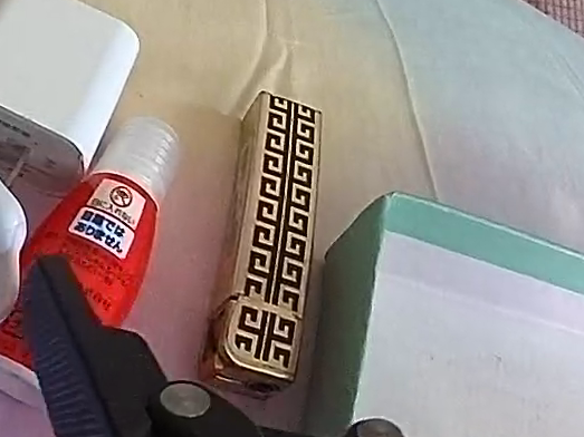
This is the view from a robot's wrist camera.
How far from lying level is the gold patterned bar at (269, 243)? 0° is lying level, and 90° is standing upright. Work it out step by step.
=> Ends: upper (284, 93); lower (241, 391)
Axis, lower to upper (right, down, forward): (0.08, -0.83, 0.55)
Up: (0.50, -0.46, -0.73)
Result: 1°
